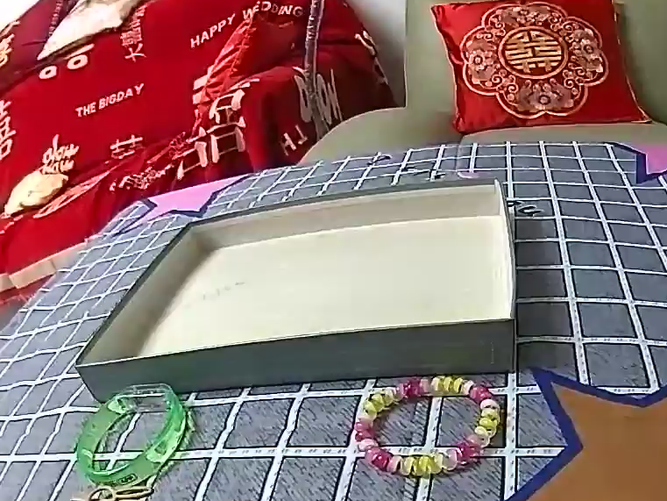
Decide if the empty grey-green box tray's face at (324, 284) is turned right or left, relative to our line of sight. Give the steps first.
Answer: Normal (right, down, forward): (-0.22, -0.87, -0.44)
Result: Left
